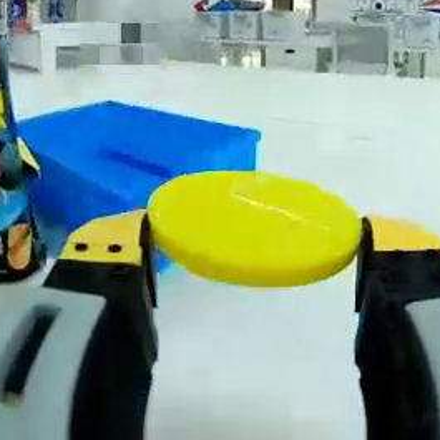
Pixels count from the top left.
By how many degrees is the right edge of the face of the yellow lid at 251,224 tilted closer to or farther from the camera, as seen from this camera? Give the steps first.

Normal (right, down, forward): [0.01, -0.82, -0.57]
Result: Farther by 4°

